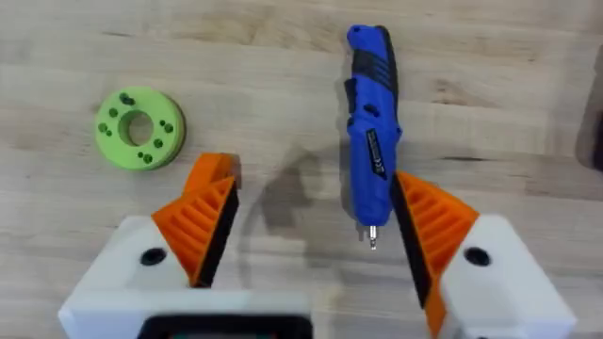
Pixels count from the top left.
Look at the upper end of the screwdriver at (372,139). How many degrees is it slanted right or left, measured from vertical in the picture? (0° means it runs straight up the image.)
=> 1° right
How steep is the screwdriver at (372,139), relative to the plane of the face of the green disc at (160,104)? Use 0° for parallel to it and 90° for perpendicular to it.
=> 3°
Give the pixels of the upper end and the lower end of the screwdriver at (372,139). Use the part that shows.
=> (375,24) and (370,249)
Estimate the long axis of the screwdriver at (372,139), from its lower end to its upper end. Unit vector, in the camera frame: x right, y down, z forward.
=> (0.04, -1.00, 0.06)
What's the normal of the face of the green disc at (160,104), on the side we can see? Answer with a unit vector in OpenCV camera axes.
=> (-0.02, -0.01, -1.00)
